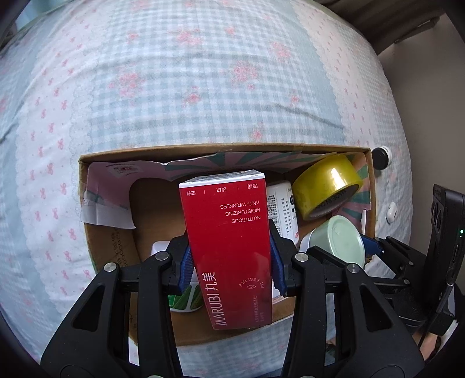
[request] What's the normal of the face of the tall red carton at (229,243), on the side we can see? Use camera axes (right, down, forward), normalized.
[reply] (0.03, 0.11, -0.99)
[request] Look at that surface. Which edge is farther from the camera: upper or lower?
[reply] lower
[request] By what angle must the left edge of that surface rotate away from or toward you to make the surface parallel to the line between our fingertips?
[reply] turn it away from me by 1 degree
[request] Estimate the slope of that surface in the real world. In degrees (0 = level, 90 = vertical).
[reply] 16 degrees
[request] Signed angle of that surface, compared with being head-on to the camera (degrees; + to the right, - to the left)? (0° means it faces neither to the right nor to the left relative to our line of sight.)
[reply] 1
